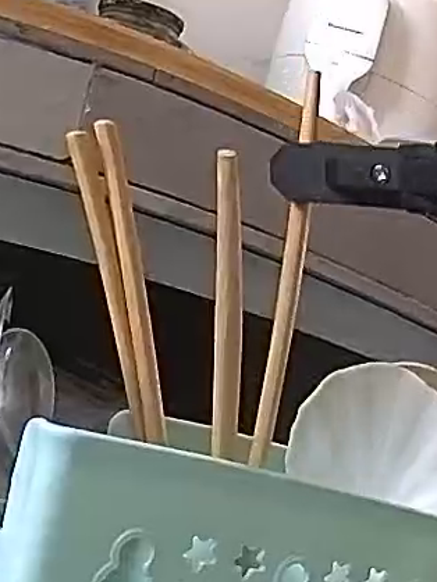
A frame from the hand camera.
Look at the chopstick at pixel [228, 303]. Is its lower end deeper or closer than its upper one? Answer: Deeper
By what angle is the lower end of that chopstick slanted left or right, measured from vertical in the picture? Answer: Left by 1°
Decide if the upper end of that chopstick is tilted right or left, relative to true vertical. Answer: Left
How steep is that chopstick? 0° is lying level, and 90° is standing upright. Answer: 69°
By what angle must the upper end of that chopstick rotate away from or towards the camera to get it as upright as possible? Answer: Turn it away from the camera by 15°
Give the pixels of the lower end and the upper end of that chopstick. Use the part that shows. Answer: [223, 459] and [226, 149]
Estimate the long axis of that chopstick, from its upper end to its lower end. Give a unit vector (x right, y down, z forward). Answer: [-0.04, 0.95, 0.32]
